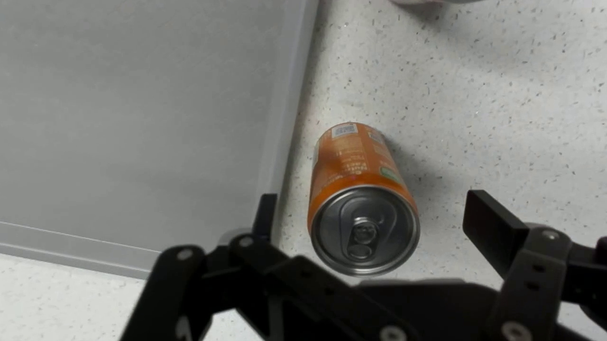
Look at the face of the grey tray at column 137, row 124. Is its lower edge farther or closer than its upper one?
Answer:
Farther
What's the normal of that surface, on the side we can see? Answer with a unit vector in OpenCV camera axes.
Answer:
(-0.04, 0.40, -0.91)
